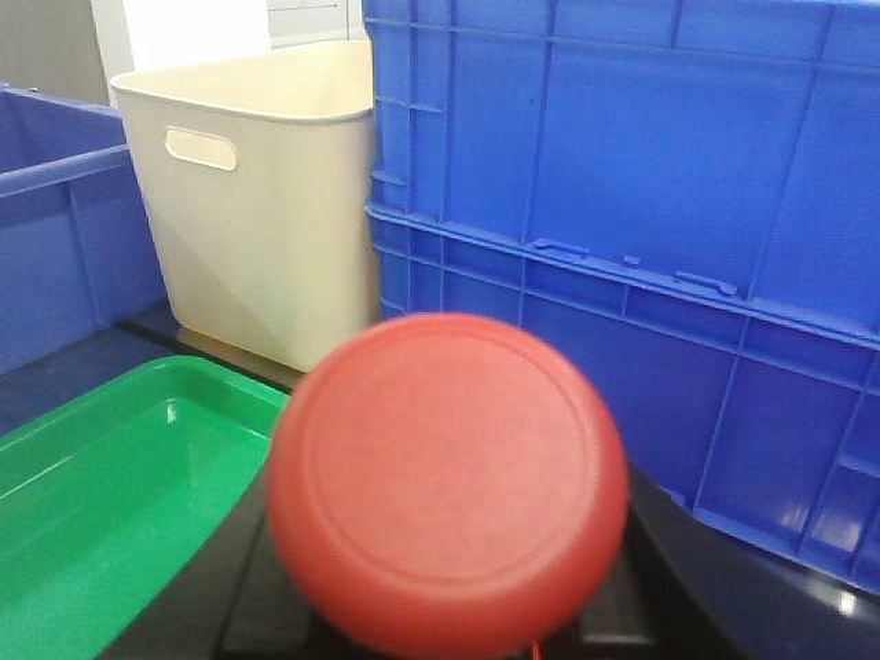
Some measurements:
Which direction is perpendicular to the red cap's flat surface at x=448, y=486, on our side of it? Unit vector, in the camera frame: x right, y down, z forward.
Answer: x=0.05, y=-0.57, z=-0.82
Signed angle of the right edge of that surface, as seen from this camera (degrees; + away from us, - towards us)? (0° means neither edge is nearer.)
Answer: 4
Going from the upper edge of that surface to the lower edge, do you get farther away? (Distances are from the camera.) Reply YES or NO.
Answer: NO
